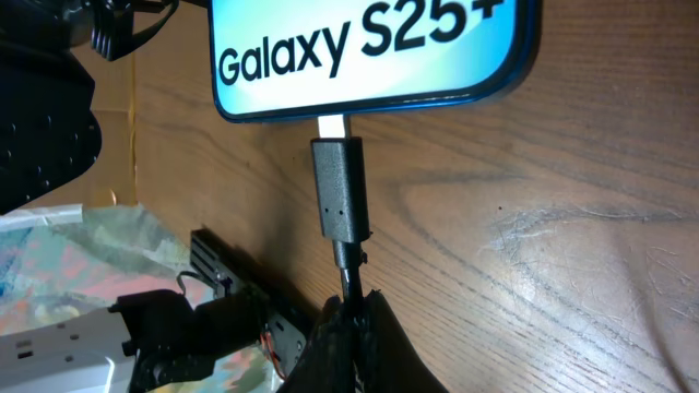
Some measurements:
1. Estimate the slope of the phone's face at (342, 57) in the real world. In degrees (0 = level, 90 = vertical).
14°
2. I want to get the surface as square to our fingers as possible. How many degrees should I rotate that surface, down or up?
turn it 12° down
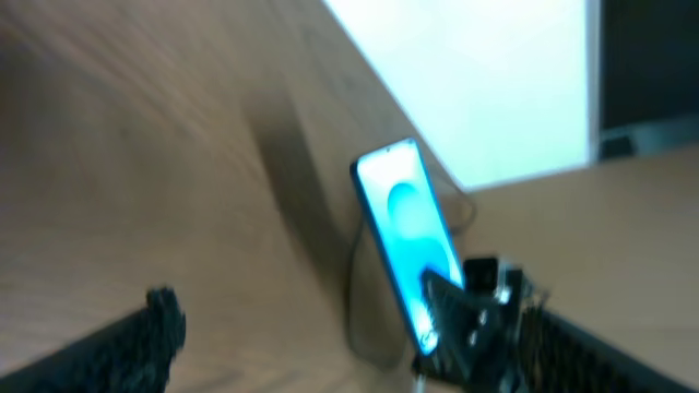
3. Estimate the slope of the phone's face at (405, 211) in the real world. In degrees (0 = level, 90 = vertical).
28°
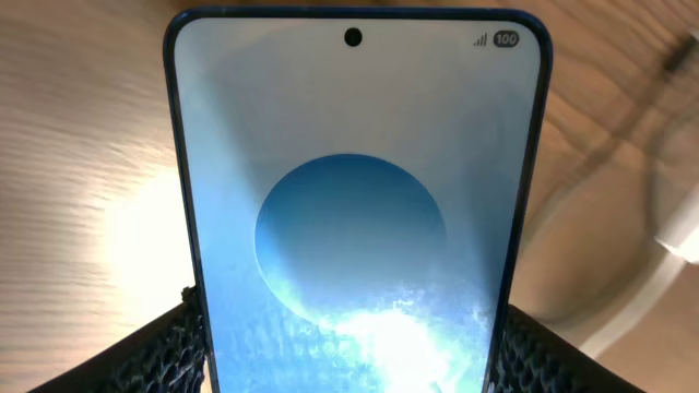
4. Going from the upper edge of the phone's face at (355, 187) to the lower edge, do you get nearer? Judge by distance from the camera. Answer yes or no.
no
